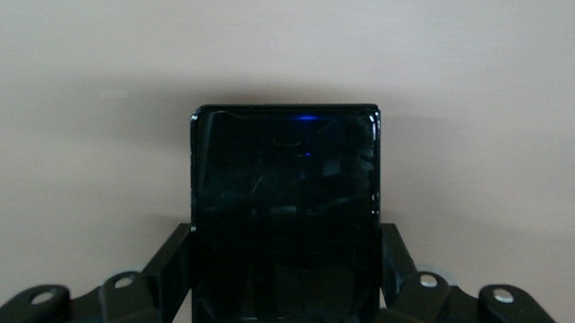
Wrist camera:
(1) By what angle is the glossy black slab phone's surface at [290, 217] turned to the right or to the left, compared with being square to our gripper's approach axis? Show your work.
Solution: Normal (right, down, forward): [-0.06, 0.15, -0.99]
Fingers: [0.06, -0.26, 0.96]
Result: 0°
